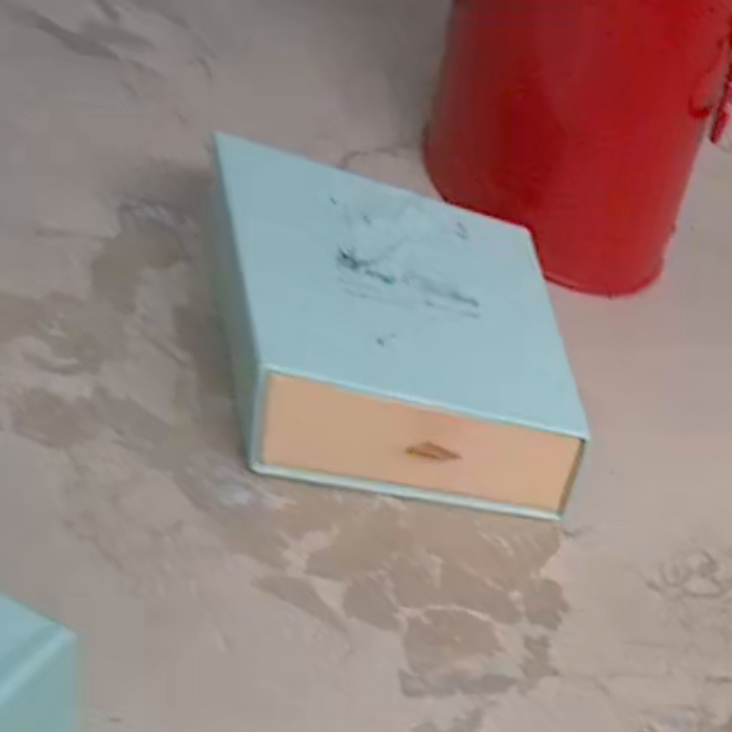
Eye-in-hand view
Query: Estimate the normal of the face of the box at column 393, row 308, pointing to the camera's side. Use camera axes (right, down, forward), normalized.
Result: [0.18, -0.75, -0.64]
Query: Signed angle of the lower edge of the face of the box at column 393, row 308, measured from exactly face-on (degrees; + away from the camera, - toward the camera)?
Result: -52
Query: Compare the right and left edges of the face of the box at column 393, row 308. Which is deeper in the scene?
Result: the right edge
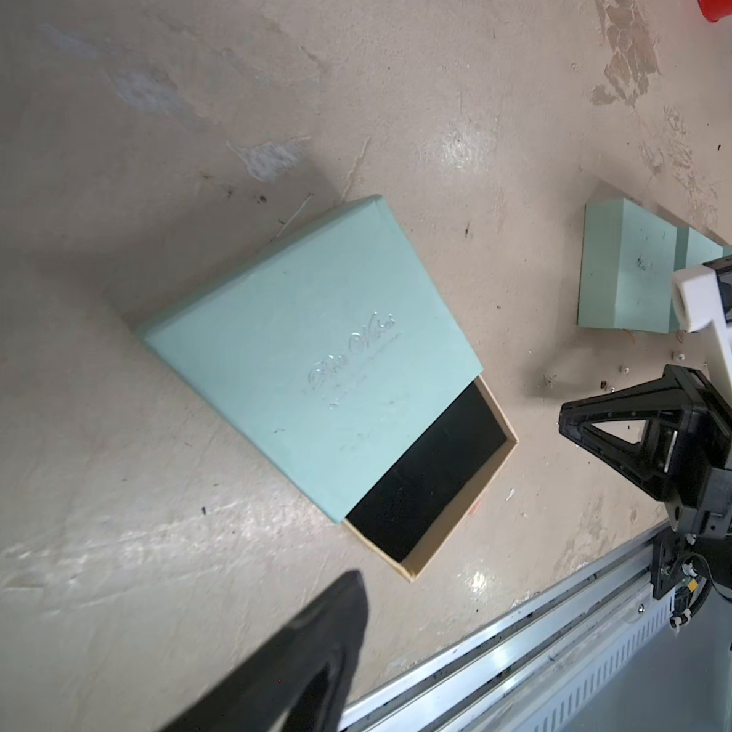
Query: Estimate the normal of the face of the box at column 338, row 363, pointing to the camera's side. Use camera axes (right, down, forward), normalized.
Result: [0.39, 0.11, -0.91]
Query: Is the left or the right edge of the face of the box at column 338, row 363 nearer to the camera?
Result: the left edge
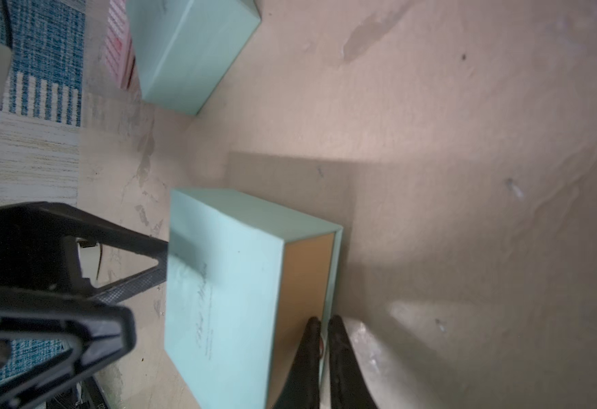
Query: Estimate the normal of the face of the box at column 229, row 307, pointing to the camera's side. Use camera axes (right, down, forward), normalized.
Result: [-0.66, 0.03, -0.75]
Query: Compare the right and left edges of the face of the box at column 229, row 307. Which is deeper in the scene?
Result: the left edge
